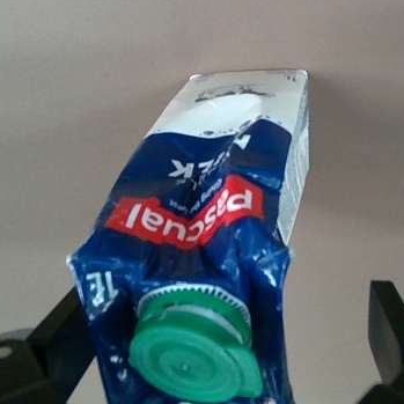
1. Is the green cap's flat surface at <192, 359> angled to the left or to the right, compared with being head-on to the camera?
To the left
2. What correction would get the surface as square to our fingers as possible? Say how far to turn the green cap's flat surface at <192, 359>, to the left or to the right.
Turn it to the right by 9 degrees
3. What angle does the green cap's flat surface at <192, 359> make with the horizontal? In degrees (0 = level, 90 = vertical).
4 degrees
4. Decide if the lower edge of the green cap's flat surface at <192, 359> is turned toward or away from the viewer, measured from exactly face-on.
Away from the viewer
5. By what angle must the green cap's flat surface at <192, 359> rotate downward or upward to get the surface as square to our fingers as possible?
Turn it upward by 16 degrees
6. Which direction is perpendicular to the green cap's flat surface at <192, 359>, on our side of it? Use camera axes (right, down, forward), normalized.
x=-0.28, y=0.52, z=-0.81
